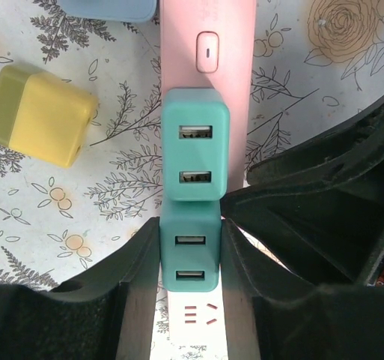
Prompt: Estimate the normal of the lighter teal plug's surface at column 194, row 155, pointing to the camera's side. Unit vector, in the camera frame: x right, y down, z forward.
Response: x=0.02, y=0.34, z=-0.94

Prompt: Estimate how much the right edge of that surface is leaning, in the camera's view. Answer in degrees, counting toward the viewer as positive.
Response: -2

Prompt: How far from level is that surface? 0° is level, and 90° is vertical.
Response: 3 deg.

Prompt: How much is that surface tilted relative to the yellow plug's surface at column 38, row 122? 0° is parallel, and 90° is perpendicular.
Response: 5 deg.

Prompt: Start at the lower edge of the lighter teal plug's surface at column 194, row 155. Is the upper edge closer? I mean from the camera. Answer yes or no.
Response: Yes.

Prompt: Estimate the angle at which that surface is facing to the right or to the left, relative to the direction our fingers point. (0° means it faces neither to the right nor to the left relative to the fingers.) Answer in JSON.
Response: {"direction": "right", "degrees": 2}

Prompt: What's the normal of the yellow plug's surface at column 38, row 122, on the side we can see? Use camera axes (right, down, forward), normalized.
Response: x=0.09, y=0.40, z=-0.91

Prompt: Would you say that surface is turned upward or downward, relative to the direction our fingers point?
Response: Up.

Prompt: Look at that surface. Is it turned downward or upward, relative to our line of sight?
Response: Down.

